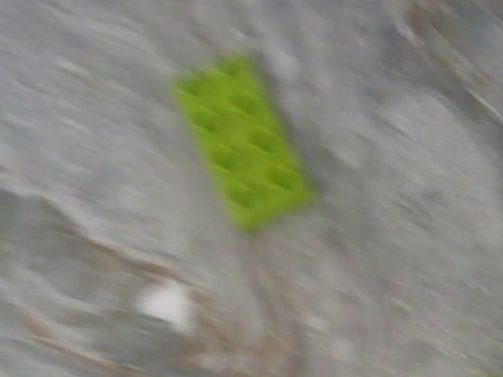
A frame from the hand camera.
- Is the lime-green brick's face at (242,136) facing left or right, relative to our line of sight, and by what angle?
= 15 degrees left
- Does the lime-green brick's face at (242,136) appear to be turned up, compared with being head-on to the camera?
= Yes
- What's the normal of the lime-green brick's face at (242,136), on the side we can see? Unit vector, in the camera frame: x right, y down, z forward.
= [-0.23, -0.36, -0.91]
